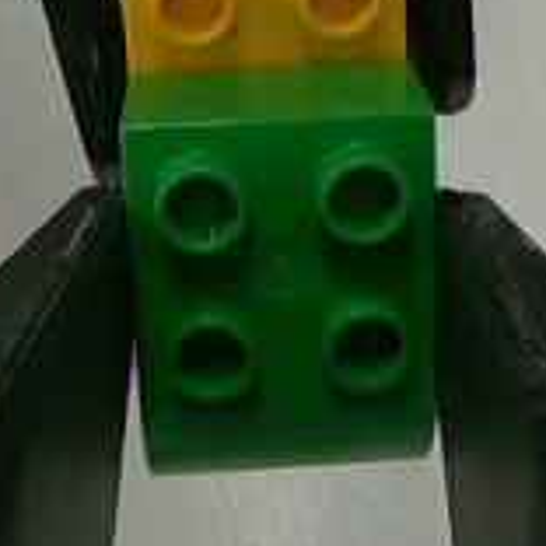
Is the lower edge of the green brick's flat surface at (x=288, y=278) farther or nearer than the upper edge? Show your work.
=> Normal (right, down, forward): x=0.00, y=0.40, z=-0.92
Result: farther
